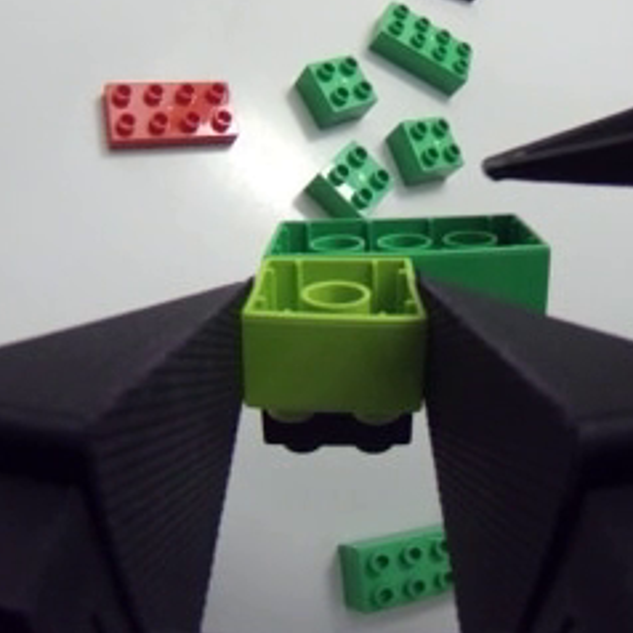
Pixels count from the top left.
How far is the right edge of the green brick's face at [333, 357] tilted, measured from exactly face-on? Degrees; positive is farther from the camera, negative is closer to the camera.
-3

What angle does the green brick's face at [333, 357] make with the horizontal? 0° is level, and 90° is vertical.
49 deg.

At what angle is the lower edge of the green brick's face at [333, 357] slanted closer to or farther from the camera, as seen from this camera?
Farther by 31 deg.

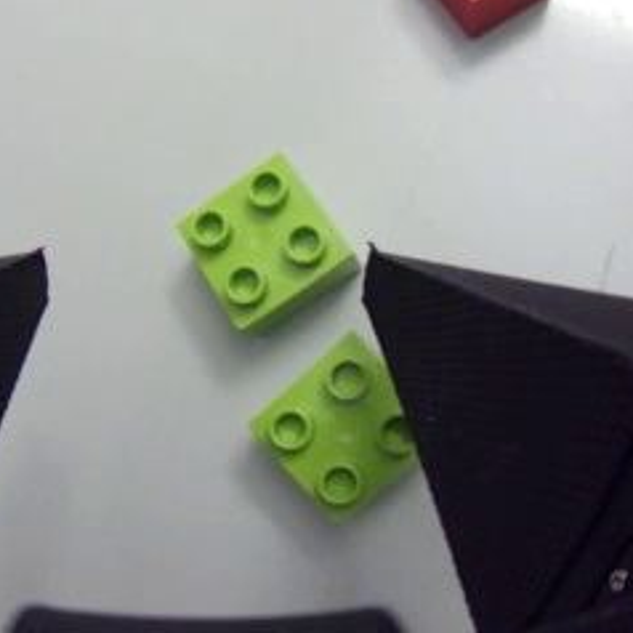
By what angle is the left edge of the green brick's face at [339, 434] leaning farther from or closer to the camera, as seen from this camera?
Farther by 6 deg.

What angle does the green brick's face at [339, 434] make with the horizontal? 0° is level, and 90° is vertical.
2 deg.

